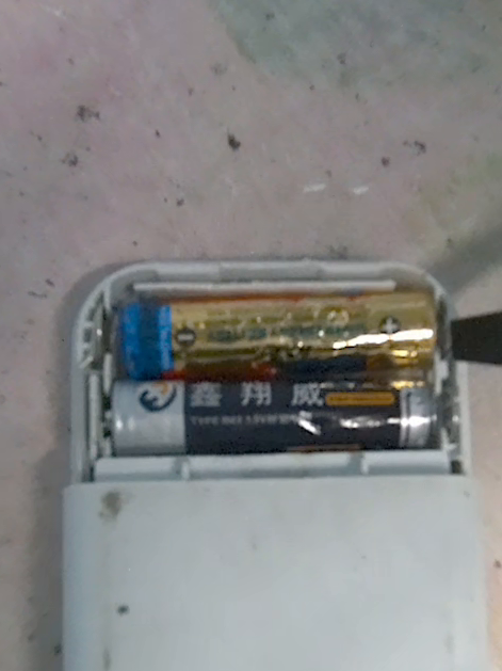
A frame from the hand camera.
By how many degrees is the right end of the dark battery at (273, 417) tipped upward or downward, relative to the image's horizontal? 0 degrees.
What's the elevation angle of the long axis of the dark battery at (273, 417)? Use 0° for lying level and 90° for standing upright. 0 degrees.
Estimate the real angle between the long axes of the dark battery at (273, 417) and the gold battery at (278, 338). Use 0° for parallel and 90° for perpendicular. 1 degree.
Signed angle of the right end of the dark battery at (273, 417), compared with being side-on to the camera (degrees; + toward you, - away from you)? -4
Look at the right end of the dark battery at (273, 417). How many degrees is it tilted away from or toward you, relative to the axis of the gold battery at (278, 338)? 1 degree away from me.
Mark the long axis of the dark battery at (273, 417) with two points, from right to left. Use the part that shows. (434, 416) and (111, 419)
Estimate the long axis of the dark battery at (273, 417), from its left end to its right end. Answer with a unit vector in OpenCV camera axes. [1.00, 0.00, 0.03]
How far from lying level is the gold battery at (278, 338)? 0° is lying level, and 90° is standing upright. 1 degree.
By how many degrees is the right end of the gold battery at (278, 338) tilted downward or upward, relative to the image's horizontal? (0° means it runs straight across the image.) 0 degrees.
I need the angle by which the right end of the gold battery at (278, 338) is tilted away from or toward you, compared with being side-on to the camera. 4 degrees away from me.
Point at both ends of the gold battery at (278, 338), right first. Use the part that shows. (438, 337) and (118, 339)
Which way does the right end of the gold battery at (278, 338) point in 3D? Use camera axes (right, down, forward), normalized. [1.00, -0.01, 0.02]
